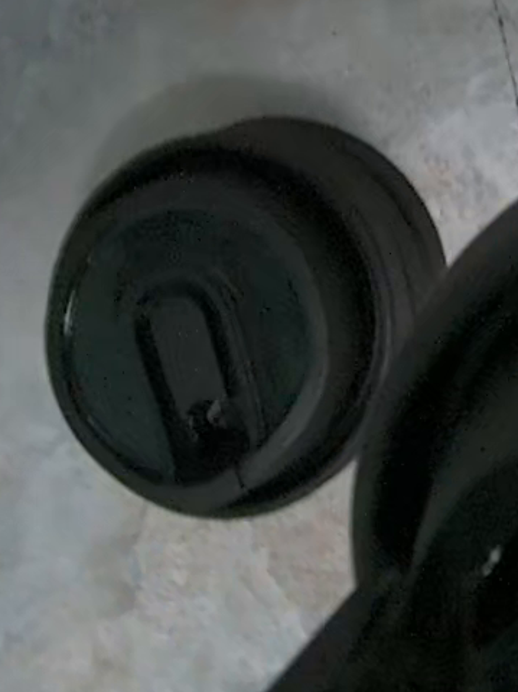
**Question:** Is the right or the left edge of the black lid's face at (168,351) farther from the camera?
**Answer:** the left edge

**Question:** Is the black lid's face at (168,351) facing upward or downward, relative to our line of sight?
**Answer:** down

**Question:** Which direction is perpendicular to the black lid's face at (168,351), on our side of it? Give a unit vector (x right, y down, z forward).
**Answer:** [-0.53, 0.23, -0.82]

